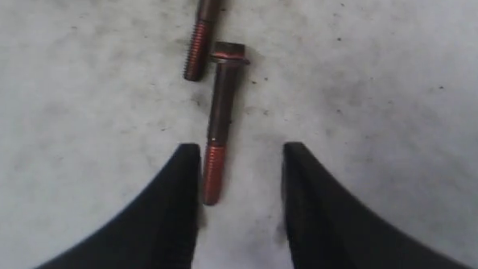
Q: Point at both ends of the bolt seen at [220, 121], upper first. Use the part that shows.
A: [232, 43] and [207, 204]
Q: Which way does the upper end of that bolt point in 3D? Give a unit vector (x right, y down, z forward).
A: x=0.15, y=-0.96, z=-0.23
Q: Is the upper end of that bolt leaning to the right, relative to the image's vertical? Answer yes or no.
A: yes
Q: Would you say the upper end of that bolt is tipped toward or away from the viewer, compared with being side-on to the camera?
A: toward
